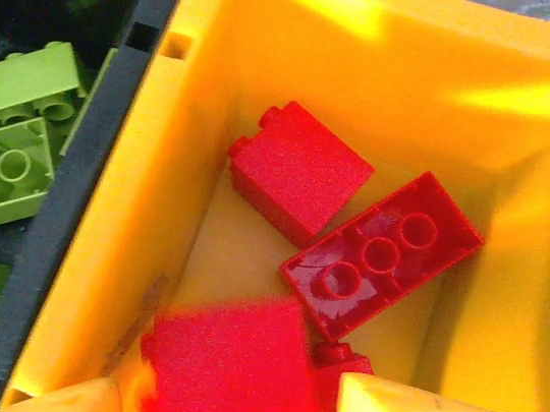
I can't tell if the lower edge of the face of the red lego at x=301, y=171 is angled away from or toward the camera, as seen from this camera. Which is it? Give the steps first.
Normal (right, down, forward): x=0.07, y=-0.24, z=-0.97
Result: Toward the camera
